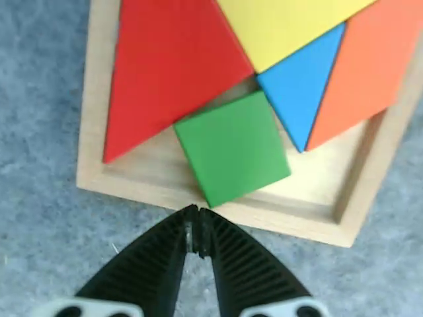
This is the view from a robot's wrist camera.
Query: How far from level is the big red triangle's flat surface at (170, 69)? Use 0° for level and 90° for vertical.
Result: 1°
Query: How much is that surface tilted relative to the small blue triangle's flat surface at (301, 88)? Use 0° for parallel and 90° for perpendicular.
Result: 2°
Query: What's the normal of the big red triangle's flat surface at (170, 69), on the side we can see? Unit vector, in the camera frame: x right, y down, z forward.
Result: x=-0.06, y=0.32, z=-0.95
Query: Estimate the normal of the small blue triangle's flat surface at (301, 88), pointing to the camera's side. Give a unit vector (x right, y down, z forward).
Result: x=-0.03, y=0.31, z=-0.95
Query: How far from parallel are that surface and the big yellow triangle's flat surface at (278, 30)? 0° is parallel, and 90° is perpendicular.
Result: 1°
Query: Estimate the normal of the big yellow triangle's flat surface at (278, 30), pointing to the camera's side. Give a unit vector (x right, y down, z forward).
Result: x=-0.03, y=0.29, z=-0.96
